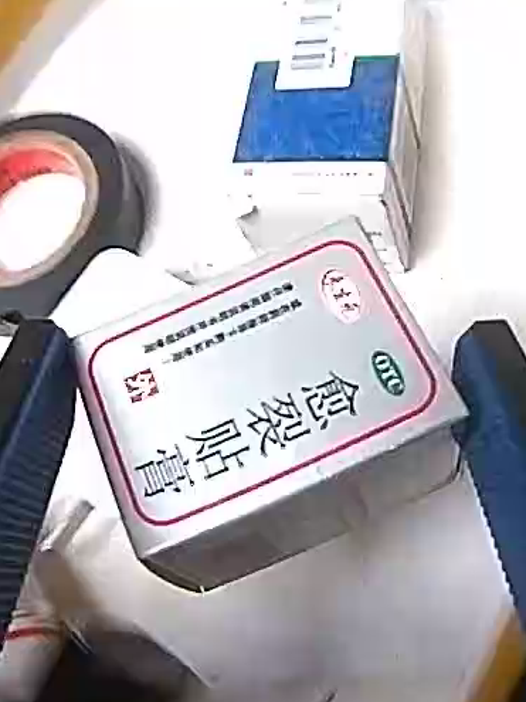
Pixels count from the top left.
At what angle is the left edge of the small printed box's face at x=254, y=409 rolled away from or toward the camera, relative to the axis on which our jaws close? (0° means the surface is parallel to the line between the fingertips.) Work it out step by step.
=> Normal (right, down, forward): (-0.14, -0.47, -0.87)
Line between the fingertips: (1.00, 0.00, 0.00)
Result: away by 8 degrees
